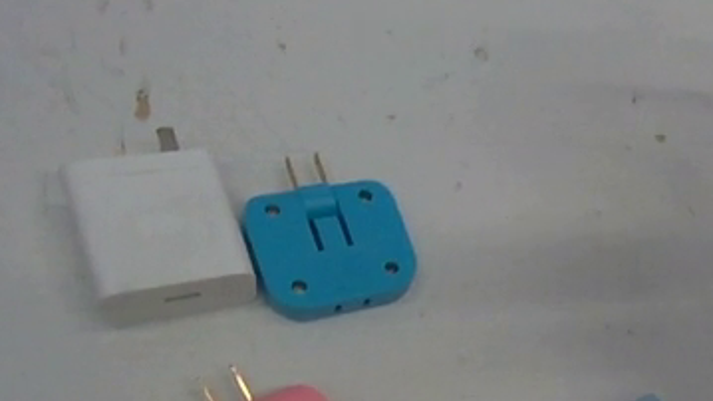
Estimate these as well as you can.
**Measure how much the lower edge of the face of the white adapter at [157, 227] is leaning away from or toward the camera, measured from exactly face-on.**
toward the camera by 27°

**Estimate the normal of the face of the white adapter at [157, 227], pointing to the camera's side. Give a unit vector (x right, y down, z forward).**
(0.12, -0.49, -0.86)

